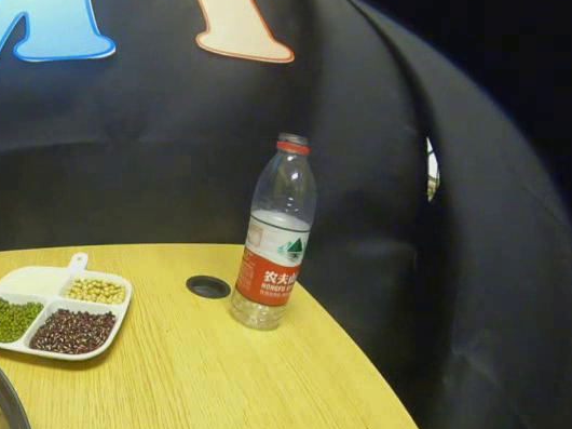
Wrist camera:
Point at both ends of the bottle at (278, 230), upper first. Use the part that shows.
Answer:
(294, 134) and (248, 326)
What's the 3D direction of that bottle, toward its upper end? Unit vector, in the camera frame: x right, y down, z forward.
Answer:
x=0.25, y=-0.97, z=-0.03
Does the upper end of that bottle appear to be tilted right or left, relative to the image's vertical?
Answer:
right
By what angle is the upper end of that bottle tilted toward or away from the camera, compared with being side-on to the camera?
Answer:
toward by 5°
